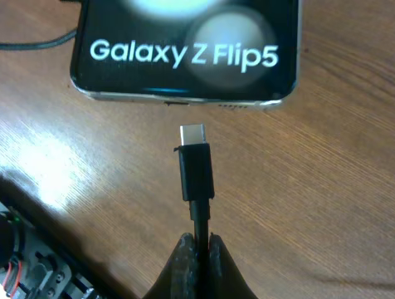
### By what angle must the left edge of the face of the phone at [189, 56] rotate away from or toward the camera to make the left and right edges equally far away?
Turn it 7 degrees toward the camera.

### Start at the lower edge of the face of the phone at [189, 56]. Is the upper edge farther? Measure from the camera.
Yes.

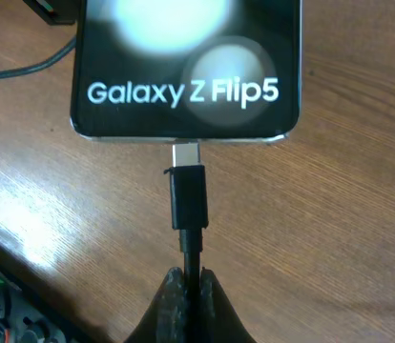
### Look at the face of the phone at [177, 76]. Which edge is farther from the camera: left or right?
Left.

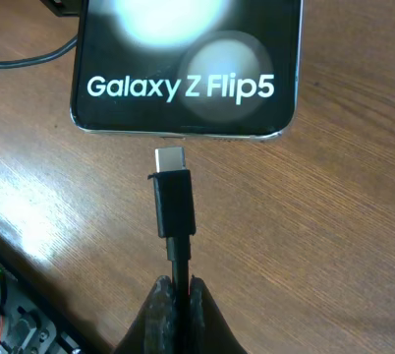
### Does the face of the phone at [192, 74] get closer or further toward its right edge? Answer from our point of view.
Closer.

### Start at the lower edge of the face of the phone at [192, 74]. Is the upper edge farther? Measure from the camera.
Yes.

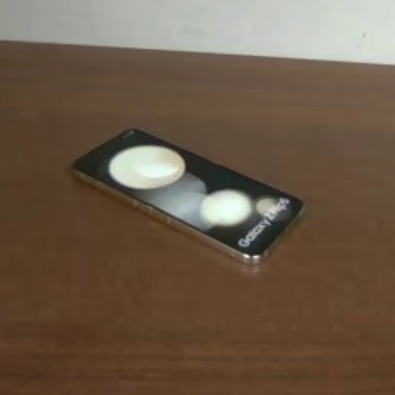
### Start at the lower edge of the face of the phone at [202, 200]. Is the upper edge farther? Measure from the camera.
Yes.

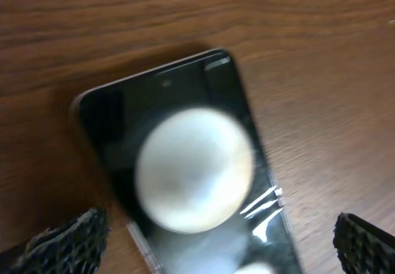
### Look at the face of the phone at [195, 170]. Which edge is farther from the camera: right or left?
Right.

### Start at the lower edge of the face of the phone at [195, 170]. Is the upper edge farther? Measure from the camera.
No.

